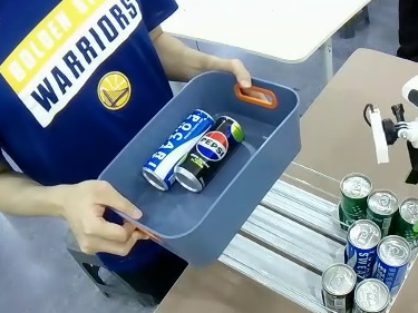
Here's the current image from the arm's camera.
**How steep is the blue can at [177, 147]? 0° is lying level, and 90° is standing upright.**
7 degrees

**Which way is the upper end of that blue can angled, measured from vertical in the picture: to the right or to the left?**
right

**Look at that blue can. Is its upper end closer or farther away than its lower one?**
farther away

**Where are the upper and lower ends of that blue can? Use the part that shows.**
[206, 112] and [150, 183]

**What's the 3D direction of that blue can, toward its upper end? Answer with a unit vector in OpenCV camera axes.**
[0.58, -0.76, 0.30]

